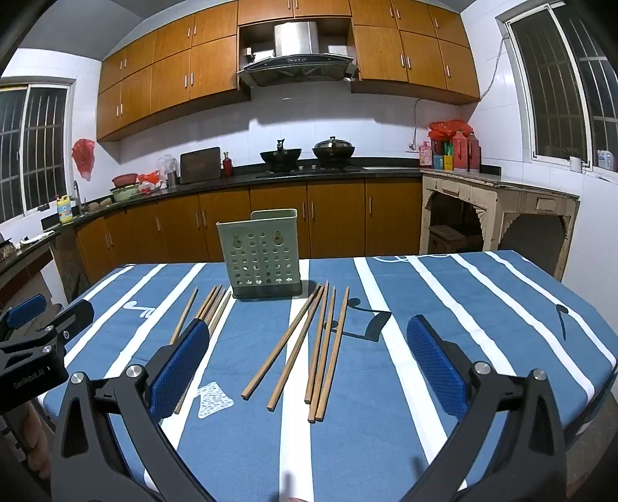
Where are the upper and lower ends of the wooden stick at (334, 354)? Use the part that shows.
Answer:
(347, 287) and (318, 420)
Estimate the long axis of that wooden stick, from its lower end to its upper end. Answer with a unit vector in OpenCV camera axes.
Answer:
x=0.23, y=-0.37, z=0.90
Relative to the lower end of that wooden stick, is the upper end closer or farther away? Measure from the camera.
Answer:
Farther away.
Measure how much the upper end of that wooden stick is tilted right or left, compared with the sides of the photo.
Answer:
Right by 12°.
